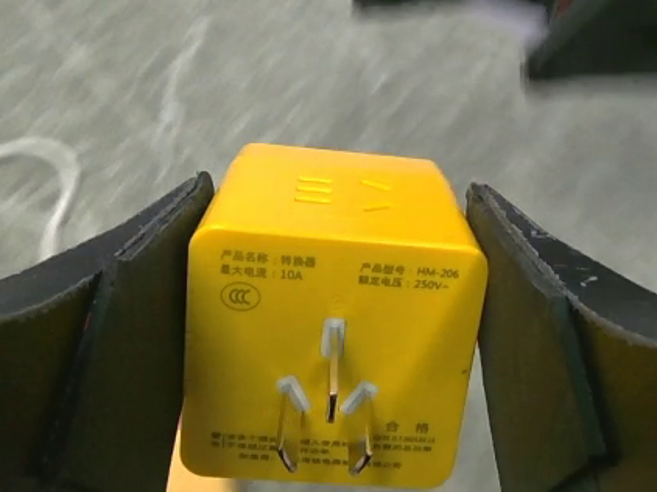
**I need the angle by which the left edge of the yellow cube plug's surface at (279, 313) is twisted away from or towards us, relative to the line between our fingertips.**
5° towards us

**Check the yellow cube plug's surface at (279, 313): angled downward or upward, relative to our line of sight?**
downward

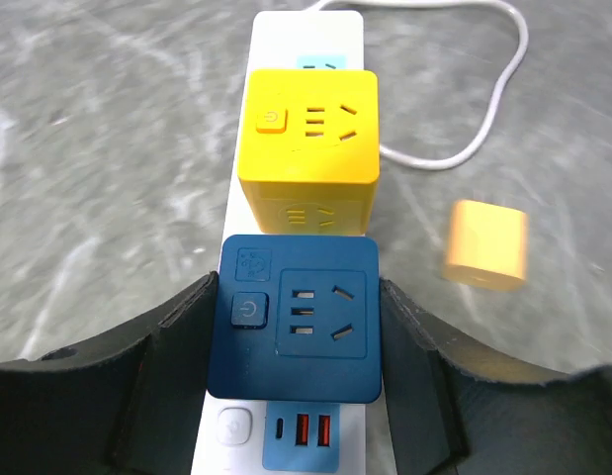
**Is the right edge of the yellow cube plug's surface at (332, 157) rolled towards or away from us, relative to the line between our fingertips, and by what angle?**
1° towards us

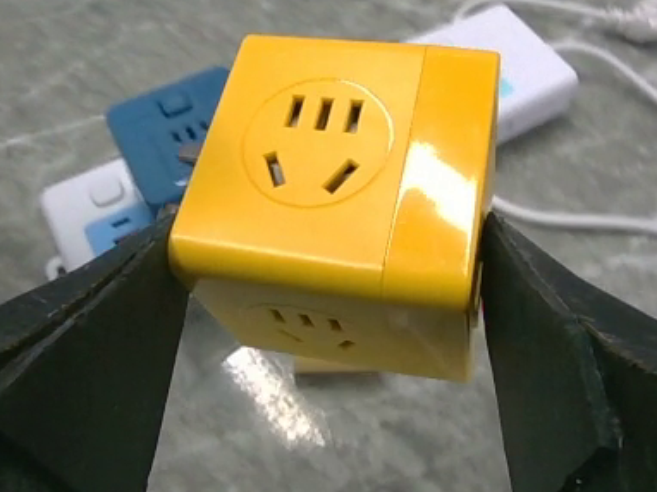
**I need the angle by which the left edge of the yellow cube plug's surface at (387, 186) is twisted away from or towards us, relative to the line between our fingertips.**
6° away from us

